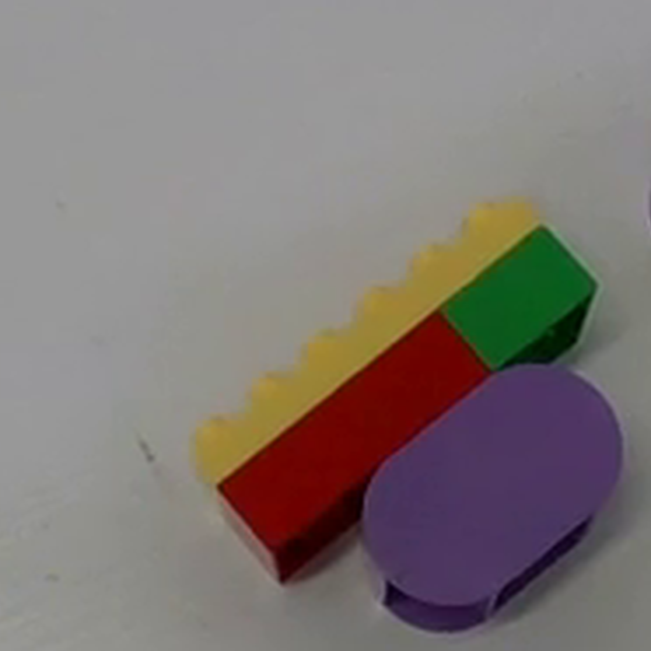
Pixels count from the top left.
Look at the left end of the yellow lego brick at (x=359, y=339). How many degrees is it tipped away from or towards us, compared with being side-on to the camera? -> 13° towards
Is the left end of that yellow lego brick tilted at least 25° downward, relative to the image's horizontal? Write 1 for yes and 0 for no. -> 1
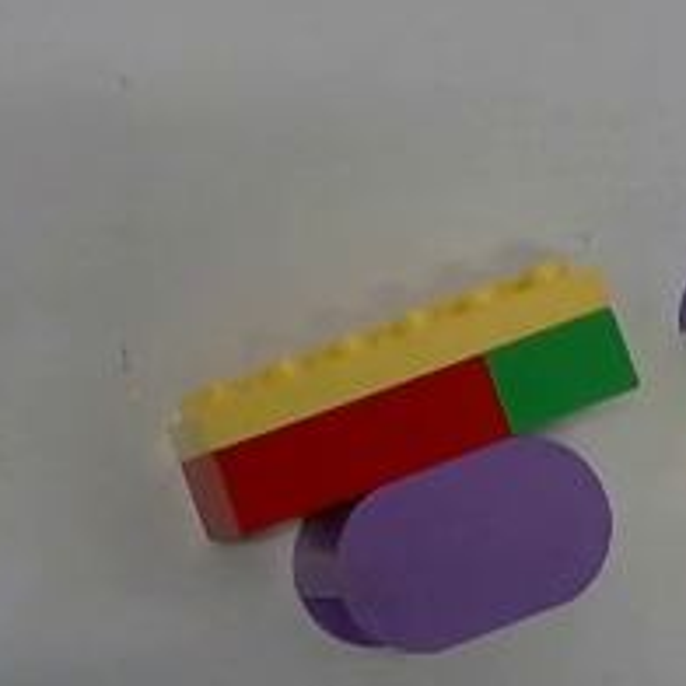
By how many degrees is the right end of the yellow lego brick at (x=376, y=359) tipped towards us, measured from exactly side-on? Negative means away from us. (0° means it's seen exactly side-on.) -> -22
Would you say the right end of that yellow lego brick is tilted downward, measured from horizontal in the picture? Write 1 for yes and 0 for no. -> 0
